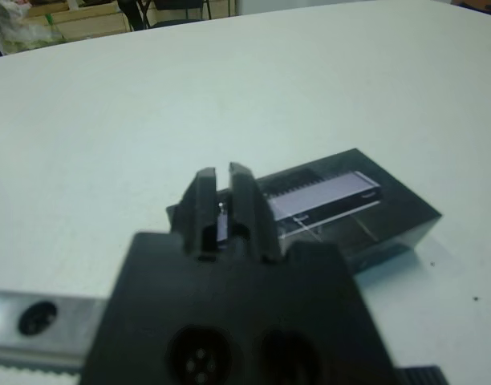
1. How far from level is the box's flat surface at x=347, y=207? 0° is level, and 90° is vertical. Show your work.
Normal (right, down, forward): (0.01, -0.66, -0.75)
Up: (0.02, -0.66, -0.75)
Result: 1°
